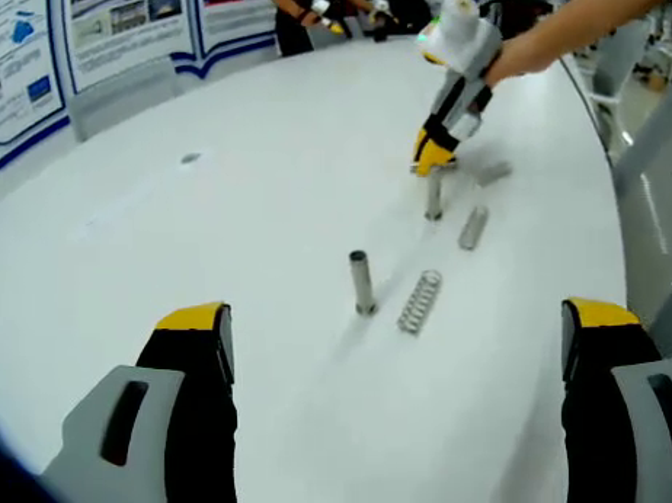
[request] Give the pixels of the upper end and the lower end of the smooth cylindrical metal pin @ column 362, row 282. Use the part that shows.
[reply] column 357, row 250 and column 367, row 314
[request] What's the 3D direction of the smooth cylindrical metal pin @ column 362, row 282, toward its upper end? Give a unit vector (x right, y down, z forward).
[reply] (-0.14, -0.71, -0.69)
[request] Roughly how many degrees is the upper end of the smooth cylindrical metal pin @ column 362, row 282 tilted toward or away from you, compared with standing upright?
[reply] Away by 1°.
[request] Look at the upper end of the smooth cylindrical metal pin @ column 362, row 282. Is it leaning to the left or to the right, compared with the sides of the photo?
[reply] Left.
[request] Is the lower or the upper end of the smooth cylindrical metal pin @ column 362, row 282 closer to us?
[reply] Upper.
